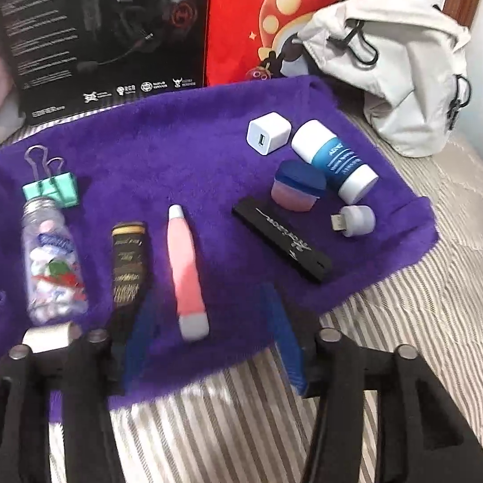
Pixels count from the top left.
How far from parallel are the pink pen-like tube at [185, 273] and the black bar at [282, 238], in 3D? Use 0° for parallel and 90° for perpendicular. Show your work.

Ends: upper [175, 204]; lower [196, 340]
Axis, lower to upper (right, down, forward): x=-0.24, y=-0.88, z=0.41
Other ends: right [327, 276]; left [237, 201]
Other axis, left to right: x=0.73, y=0.65, z=-0.22
Result: 34°

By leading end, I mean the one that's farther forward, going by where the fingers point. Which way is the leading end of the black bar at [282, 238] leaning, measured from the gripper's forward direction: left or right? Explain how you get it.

Ends: left [237, 201]; right [327, 276]
Axis, right to left (right, down, forward): x=-0.73, y=-0.65, z=0.22
Fingers: x=-0.11, y=-0.36, z=0.93
Result: left

